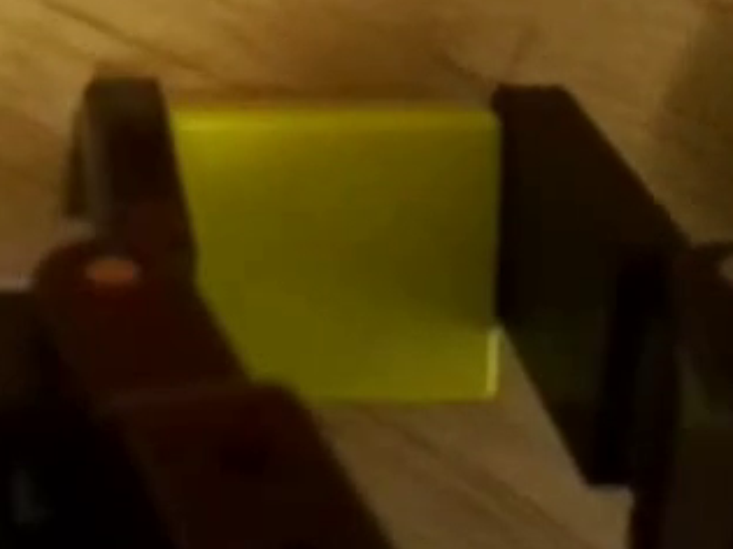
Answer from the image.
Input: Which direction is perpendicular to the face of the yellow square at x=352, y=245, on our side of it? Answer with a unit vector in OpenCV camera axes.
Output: x=0.21, y=0.36, z=-0.91
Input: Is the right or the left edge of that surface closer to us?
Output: Left.
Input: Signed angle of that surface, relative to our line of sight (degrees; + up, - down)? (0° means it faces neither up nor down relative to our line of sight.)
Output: -21
